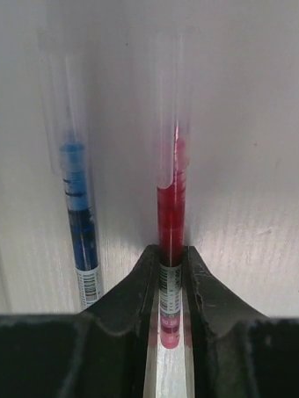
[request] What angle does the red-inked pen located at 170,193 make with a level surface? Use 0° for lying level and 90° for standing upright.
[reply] 5 degrees.
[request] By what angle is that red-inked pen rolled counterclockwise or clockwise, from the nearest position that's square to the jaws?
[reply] Clockwise by 2 degrees.
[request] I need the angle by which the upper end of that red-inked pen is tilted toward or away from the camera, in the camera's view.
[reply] Toward by 23 degrees.
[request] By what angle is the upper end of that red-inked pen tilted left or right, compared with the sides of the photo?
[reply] Right by 1 degree.
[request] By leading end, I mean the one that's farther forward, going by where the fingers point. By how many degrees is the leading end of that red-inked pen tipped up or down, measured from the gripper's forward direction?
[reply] Up by 62 degrees.
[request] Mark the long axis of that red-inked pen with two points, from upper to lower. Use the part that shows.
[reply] 172,31 and 168,347
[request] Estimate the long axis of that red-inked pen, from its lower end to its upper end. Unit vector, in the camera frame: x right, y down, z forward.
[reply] (-0.01, -0.94, -0.34)
